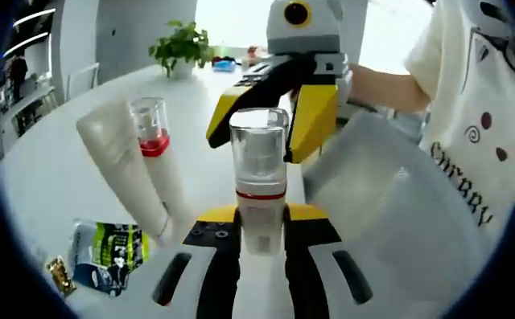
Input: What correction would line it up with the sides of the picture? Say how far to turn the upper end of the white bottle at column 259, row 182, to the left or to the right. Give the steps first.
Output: Ends: upper column 257, row 108; lower column 263, row 254
Result: turn it to the right by 2°
